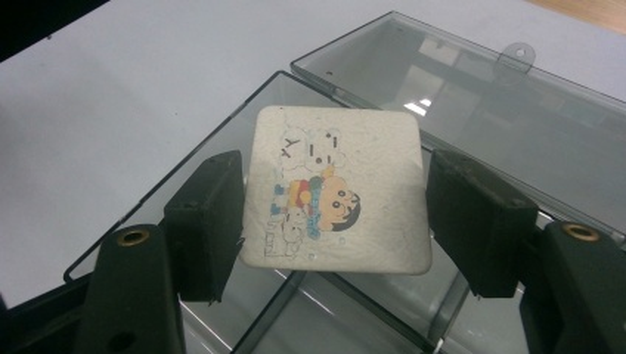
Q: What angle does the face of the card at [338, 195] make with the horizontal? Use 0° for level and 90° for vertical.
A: 10 degrees
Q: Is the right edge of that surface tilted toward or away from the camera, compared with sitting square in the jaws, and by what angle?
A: away by 1 degree
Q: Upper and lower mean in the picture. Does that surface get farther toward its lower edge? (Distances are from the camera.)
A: no
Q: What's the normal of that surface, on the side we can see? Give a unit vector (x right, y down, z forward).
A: (0.02, -0.34, -0.94)
